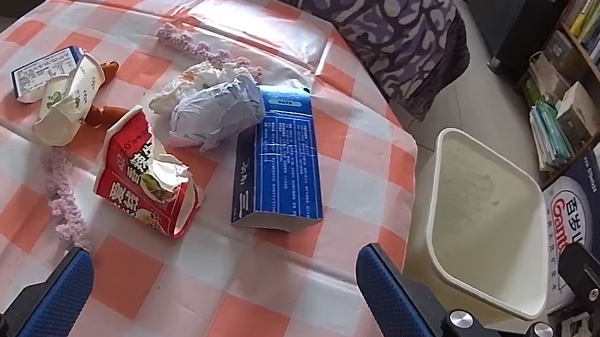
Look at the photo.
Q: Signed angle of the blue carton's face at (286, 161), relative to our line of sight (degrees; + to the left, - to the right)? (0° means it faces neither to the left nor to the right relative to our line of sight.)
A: -12
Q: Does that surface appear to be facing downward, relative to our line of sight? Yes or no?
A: no
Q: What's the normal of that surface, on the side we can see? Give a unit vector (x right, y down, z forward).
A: [0.21, -0.55, -0.81]
